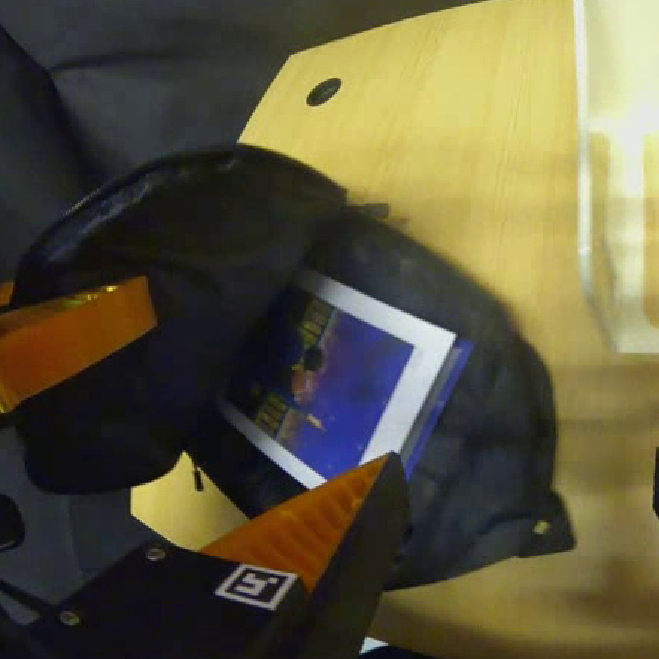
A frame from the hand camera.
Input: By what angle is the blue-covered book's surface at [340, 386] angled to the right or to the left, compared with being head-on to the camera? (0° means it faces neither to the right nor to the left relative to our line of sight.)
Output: Left by 39 deg
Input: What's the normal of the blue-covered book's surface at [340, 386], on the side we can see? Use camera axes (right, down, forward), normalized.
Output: (-0.64, -0.17, -0.75)
